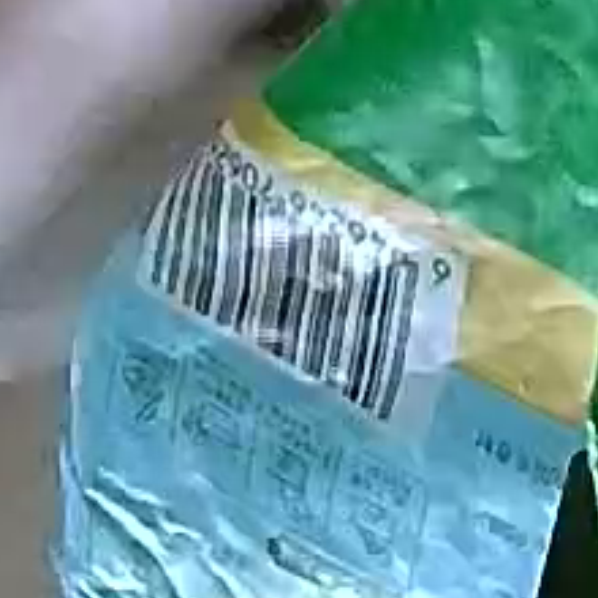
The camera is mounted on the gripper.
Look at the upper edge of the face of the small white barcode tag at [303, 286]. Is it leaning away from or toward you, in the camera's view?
Toward.
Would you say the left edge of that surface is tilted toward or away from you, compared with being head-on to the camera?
Away.
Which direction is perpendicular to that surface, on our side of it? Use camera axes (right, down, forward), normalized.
x=-0.55, y=0.16, z=-0.82
